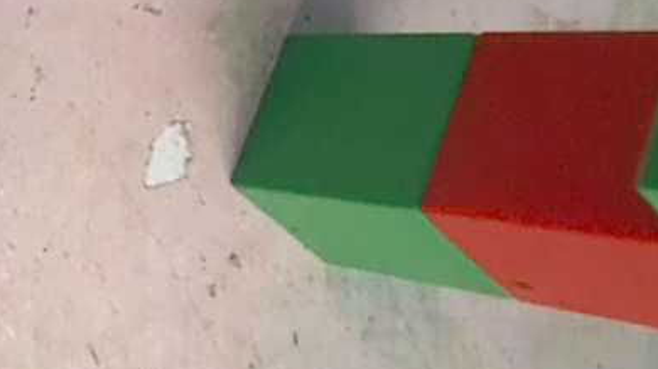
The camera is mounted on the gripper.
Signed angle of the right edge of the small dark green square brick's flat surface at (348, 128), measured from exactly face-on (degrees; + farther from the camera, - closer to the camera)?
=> -32
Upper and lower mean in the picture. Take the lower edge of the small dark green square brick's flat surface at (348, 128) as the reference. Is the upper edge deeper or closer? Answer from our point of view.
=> Deeper.
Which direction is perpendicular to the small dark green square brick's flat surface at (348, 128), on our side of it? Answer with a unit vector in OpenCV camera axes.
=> (-0.50, -0.37, -0.79)
